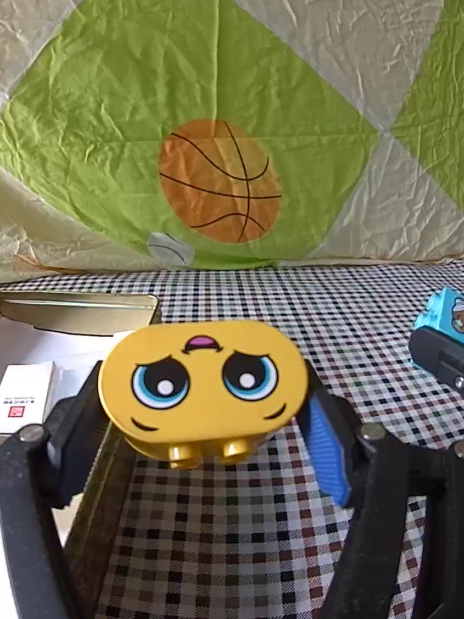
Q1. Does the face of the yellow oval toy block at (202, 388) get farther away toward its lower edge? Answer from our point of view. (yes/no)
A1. no

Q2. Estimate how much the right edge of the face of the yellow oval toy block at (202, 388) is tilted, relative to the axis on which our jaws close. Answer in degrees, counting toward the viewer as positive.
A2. -4

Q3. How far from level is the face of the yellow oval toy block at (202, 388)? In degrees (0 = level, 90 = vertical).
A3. 30°

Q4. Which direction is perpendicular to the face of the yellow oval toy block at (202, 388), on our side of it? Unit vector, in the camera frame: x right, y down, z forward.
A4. (0.16, -0.54, -0.83)

